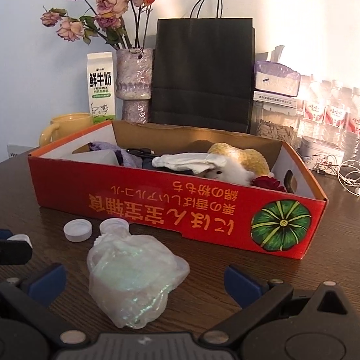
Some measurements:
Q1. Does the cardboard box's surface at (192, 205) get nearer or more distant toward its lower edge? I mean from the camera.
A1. More distant

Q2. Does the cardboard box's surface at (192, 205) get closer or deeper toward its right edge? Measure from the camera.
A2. Closer

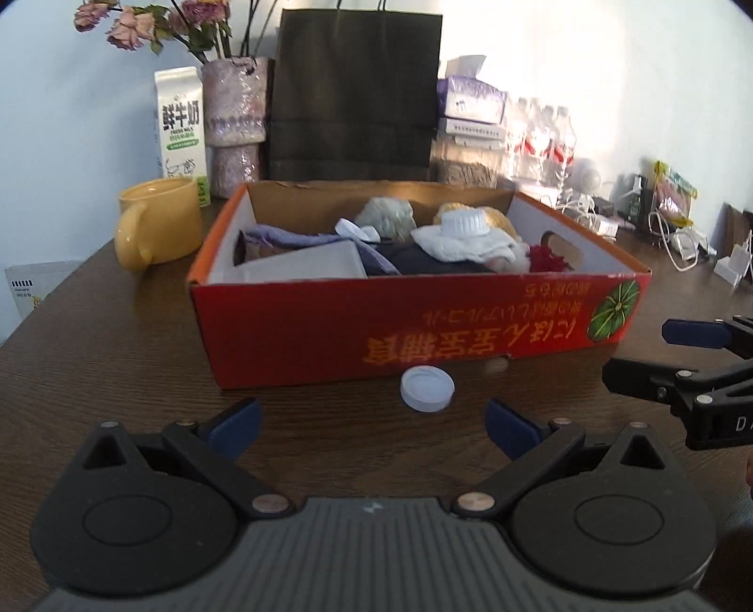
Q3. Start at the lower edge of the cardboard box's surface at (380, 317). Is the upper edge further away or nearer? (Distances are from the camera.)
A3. Nearer

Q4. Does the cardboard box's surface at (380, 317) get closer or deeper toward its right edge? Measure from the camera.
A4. Deeper

